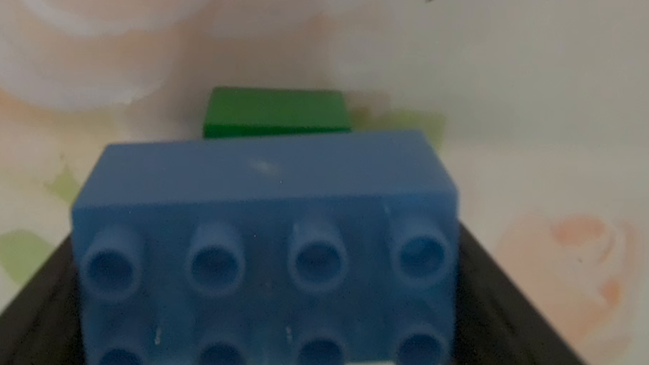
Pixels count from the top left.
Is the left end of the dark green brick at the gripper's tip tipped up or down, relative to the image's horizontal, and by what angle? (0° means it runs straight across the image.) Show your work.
Ends: left <203, 111>; right <350, 113>
Result: up by 1°

